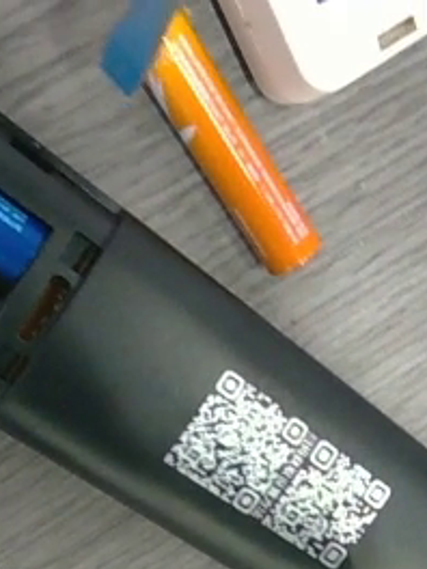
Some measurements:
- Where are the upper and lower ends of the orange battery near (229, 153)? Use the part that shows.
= (152, 28) and (300, 267)
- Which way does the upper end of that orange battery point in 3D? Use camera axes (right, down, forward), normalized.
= (-0.56, -0.80, -0.22)
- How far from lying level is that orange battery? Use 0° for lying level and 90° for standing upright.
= 1 degree
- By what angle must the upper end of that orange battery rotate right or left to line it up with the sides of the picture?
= Turn it 32 degrees right
